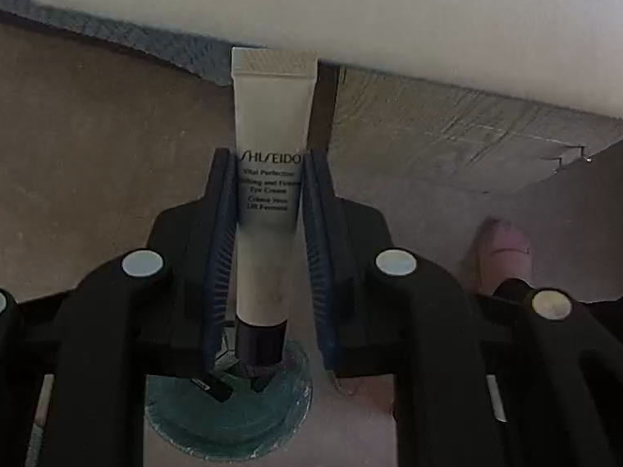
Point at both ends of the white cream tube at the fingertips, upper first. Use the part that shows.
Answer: <275, 50> and <261, 367>
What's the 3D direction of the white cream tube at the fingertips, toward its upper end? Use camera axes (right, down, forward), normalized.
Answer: (0.06, -0.92, -0.38)
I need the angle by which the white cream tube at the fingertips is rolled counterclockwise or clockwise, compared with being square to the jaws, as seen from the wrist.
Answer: Clockwise by 2 degrees
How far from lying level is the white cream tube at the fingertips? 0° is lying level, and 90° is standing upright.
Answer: 25 degrees
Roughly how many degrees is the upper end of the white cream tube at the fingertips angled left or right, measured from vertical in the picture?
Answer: Right by 2 degrees
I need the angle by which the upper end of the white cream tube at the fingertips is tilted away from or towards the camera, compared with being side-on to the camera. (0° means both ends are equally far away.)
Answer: Towards the camera by 22 degrees
